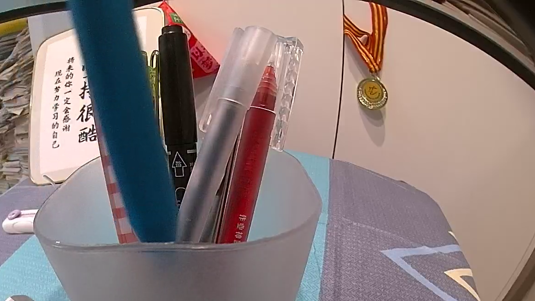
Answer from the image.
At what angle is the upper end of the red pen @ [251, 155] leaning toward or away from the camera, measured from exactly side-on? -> 5 degrees away
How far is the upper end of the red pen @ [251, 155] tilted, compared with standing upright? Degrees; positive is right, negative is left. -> 11
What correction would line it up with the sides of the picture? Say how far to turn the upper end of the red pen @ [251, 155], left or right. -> turn it 13 degrees left
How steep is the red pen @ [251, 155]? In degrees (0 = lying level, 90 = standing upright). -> 65 degrees
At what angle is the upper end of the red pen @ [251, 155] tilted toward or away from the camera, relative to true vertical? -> 23 degrees away
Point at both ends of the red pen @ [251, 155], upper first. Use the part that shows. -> [271, 66] and [229, 245]
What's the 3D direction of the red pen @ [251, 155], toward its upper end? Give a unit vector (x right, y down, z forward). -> [0.24, -0.96, 0.10]
